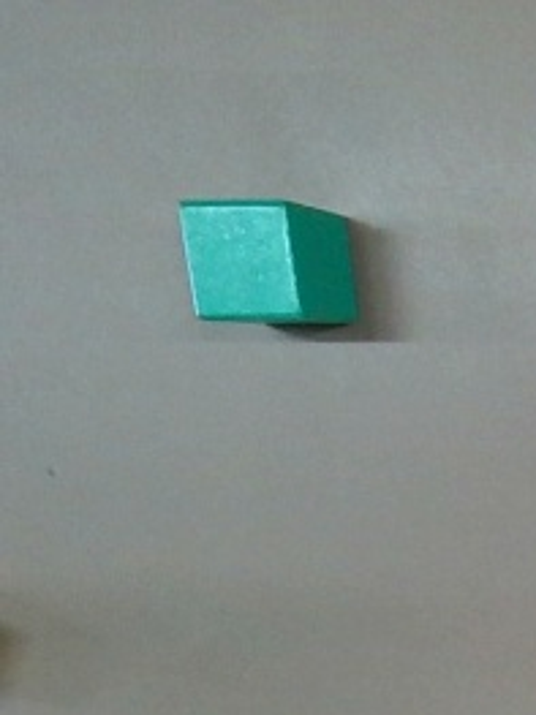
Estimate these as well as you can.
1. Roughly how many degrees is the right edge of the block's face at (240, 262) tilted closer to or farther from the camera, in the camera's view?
34 degrees closer to the camera
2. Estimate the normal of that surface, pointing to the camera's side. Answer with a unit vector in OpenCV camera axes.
(-0.54, 0.07, -0.84)
